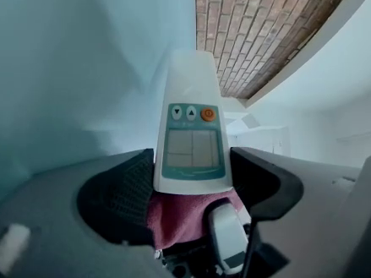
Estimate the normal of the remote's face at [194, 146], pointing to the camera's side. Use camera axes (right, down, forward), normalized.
x=0.00, y=-0.13, z=-0.99
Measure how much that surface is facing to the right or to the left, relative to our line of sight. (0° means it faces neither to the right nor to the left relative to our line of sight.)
To the right by 4 degrees.
